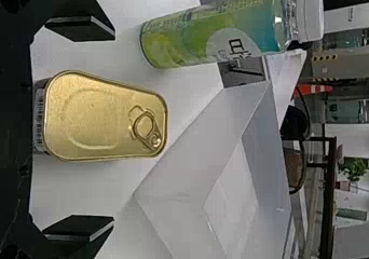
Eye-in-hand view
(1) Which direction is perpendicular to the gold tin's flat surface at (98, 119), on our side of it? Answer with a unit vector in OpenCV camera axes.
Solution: [0.80, 0.01, -0.61]
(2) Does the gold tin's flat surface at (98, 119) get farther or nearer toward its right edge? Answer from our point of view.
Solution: Farther
